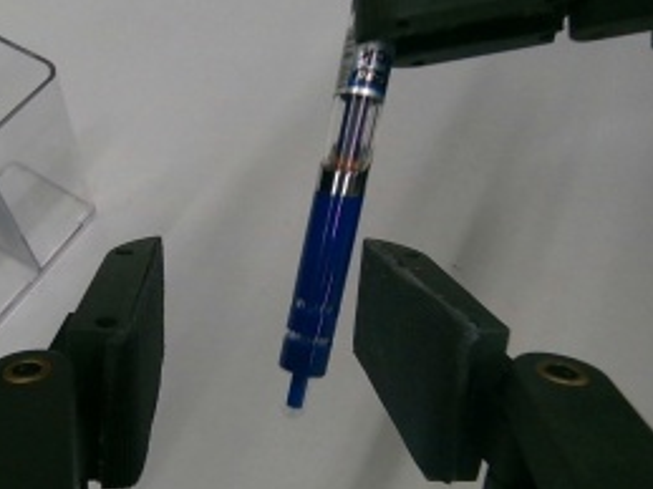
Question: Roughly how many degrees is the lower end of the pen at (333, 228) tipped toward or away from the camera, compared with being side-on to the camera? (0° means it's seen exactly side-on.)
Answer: 0°

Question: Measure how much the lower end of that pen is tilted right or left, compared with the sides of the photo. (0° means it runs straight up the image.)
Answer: left by 13°

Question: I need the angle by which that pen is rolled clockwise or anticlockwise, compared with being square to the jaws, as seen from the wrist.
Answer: clockwise by 12°

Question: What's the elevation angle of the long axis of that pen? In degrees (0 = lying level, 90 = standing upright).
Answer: 34°

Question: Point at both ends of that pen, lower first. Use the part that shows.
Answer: (292, 407) and (376, 34)

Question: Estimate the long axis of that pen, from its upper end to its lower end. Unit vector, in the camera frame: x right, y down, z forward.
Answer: [-0.21, 0.98, 0.03]

